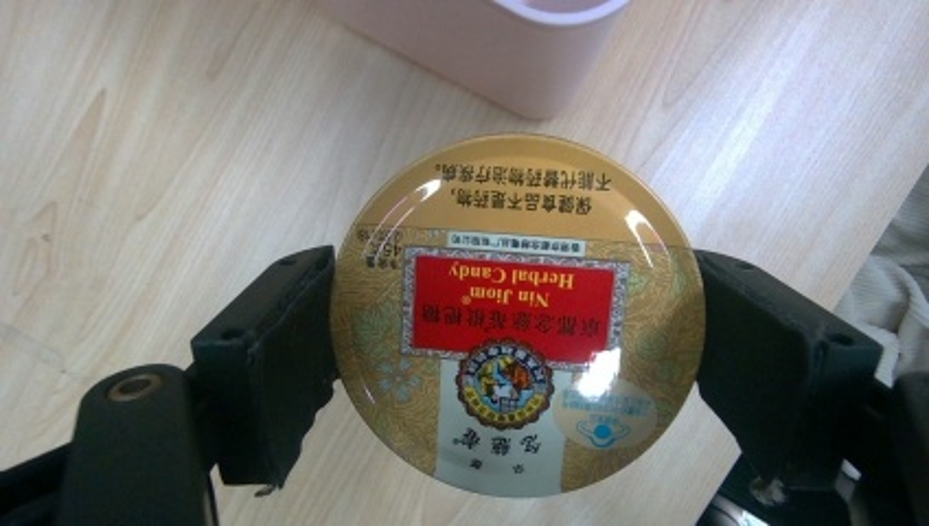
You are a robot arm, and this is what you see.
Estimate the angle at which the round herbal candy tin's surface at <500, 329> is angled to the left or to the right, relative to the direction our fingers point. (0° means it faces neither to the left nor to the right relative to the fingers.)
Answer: 5 deg left.
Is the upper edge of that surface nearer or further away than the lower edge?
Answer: Nearer.
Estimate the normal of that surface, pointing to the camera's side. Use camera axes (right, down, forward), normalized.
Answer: [-0.08, 0.12, -0.99]
